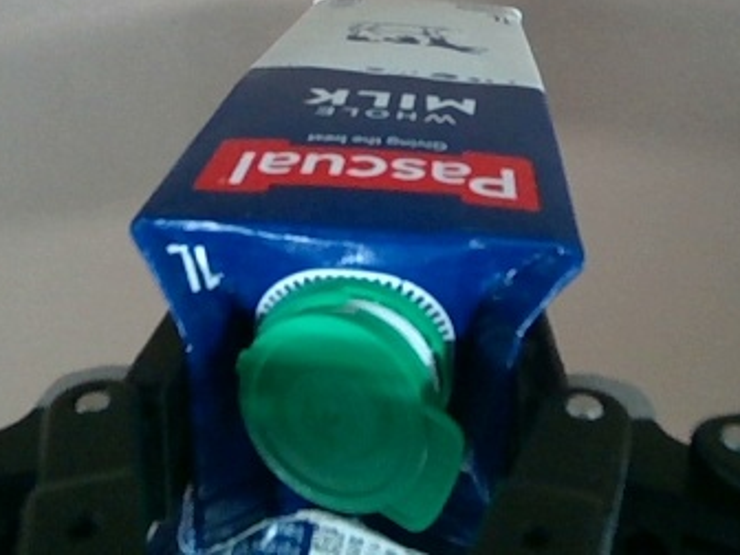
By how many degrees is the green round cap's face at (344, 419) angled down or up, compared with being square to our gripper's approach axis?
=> 4° down.
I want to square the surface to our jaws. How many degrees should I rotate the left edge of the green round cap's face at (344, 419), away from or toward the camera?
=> Turn it 11° toward the camera.
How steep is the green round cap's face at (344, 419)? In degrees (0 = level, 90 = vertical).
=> 11°.
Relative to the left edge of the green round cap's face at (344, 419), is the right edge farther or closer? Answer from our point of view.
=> Closer.
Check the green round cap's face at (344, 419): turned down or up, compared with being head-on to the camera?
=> Down.
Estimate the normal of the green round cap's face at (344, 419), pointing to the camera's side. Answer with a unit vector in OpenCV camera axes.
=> [-0.24, 0.41, -0.88]
